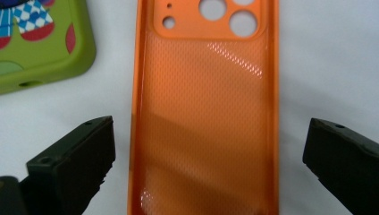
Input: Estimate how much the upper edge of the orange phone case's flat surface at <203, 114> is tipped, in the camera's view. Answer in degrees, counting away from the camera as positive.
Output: 3
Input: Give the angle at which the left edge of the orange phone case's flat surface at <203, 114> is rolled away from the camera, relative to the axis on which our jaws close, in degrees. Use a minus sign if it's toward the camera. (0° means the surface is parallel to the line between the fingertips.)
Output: 3
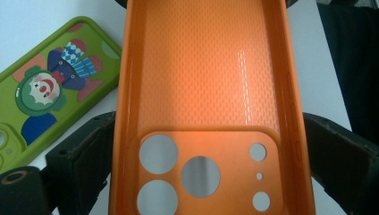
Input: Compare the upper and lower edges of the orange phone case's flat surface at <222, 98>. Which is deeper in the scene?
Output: The upper edge
